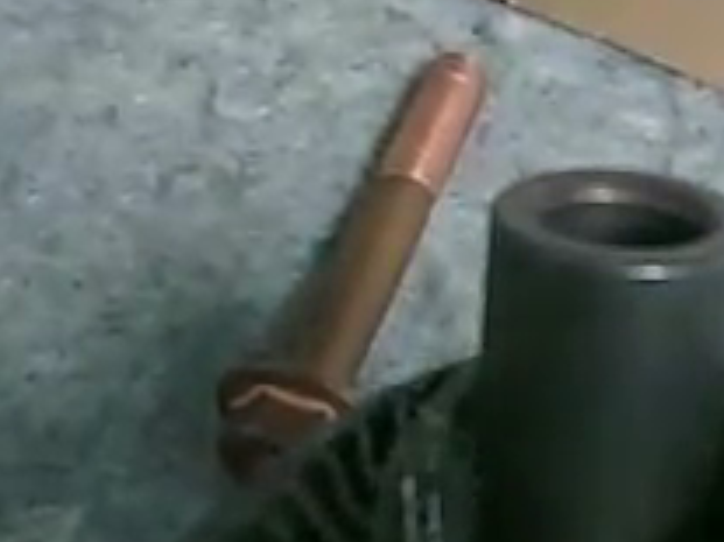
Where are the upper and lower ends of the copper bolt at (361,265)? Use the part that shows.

(470,59) and (245,483)

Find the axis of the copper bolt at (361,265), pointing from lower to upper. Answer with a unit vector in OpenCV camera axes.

[0.36, -0.70, 0.61]

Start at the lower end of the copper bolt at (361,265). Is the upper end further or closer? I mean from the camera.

Further

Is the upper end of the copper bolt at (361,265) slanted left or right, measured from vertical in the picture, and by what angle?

Right by 28 deg

